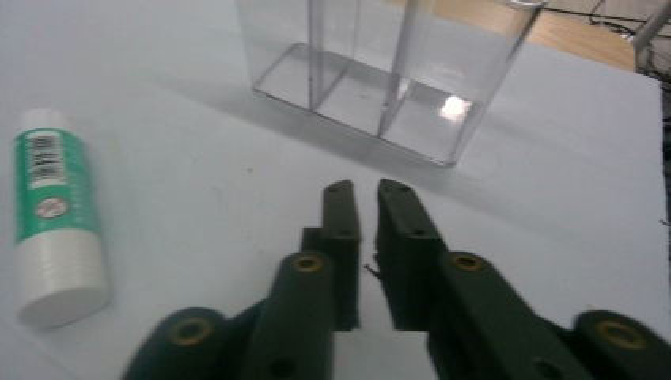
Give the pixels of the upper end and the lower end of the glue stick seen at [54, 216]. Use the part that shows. [45, 109] and [63, 323]
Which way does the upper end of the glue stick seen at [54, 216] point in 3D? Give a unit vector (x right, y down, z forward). x=-0.46, y=-0.76, z=0.47
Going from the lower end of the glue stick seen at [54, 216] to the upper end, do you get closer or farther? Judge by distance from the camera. Farther
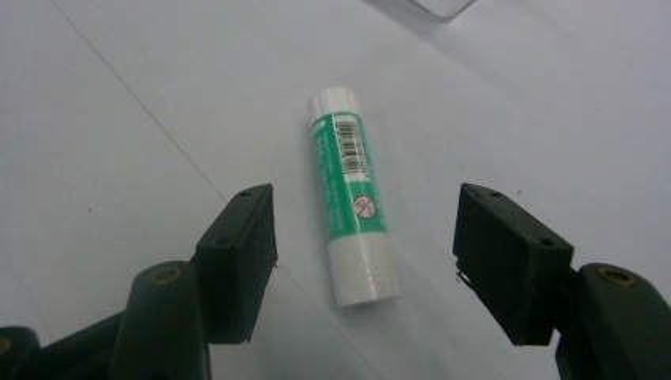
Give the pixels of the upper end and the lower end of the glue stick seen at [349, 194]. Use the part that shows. [329, 88] and [369, 302]
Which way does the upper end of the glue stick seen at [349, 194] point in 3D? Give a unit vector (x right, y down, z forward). x=-0.16, y=-0.92, z=0.35
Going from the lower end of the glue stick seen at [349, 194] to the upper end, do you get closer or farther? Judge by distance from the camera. Farther
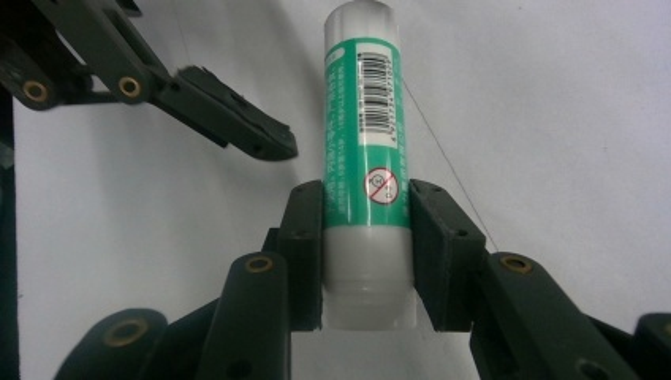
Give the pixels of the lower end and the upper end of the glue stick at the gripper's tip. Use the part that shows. [369, 328] and [363, 0]
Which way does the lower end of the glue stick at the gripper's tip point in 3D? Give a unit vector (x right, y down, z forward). x=-0.01, y=0.97, z=-0.25
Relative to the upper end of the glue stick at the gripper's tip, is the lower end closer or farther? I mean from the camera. Closer
